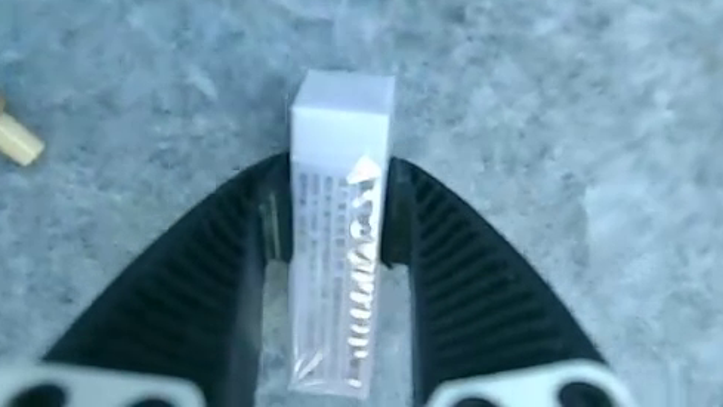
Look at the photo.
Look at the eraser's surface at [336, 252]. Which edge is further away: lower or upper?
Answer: lower
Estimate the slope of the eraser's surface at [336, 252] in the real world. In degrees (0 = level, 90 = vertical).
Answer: 7°
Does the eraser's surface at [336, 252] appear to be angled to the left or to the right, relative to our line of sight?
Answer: left
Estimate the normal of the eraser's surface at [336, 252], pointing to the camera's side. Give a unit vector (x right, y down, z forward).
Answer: x=-0.14, y=0.61, z=-0.78
